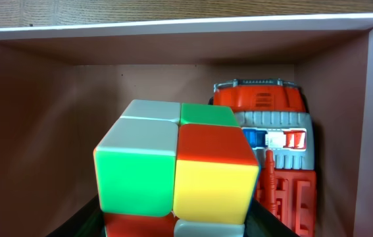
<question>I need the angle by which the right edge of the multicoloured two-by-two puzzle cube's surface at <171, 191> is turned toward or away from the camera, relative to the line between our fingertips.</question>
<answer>3° toward.</answer>
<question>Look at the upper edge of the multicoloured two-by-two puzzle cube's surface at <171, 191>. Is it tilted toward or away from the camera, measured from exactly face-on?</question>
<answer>Toward.</answer>
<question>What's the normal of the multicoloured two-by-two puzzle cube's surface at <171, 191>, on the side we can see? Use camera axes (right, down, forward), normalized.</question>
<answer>[-0.02, 0.38, -0.93]</answer>
